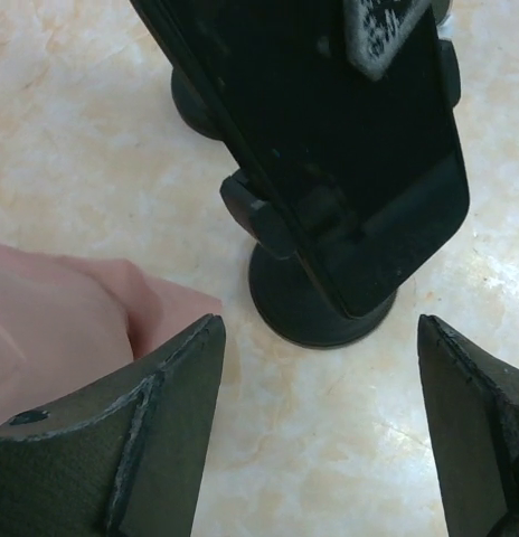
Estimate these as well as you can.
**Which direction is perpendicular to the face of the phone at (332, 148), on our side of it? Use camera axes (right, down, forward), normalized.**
(0.44, 0.41, -0.80)

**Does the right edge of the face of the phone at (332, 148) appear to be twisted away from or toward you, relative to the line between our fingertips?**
away

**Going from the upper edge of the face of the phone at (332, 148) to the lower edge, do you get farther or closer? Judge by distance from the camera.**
farther

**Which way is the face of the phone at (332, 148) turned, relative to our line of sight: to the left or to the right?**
right

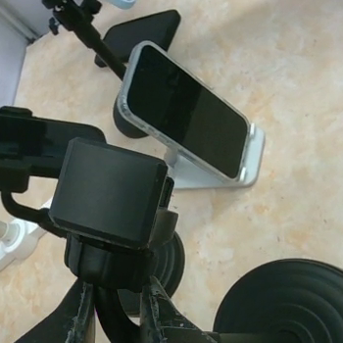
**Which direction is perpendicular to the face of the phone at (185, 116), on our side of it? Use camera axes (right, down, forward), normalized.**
(0.66, -0.17, -0.73)

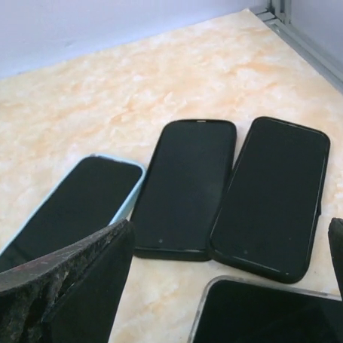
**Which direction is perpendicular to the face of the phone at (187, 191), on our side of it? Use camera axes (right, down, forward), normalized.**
(-0.23, -0.65, -0.72)

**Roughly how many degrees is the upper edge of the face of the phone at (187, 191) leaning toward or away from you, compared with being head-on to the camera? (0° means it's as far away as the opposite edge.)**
38° away

